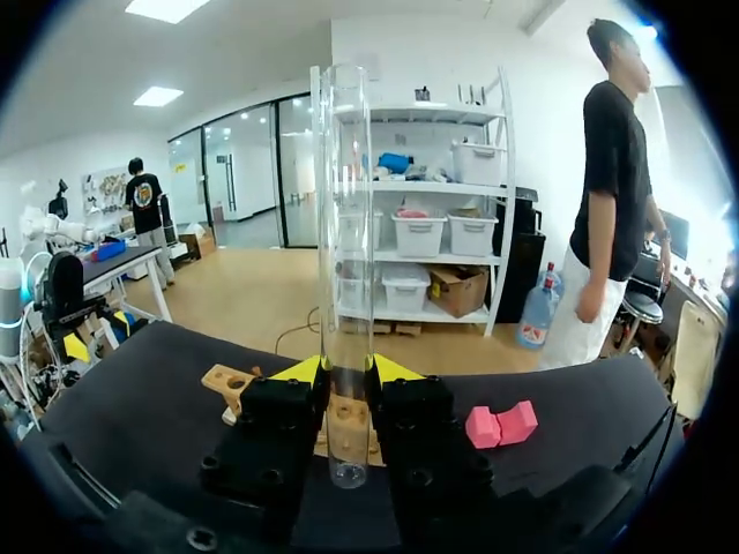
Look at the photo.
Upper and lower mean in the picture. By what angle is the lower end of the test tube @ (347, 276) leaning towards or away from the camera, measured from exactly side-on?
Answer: 2° away from the camera
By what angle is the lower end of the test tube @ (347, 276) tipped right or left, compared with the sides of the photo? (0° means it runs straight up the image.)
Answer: 1° right
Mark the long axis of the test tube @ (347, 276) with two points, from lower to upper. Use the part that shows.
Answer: (351, 487) and (347, 65)
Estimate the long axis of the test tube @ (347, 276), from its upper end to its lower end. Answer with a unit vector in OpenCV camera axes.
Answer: x=0.01, y=1.00, z=0.02
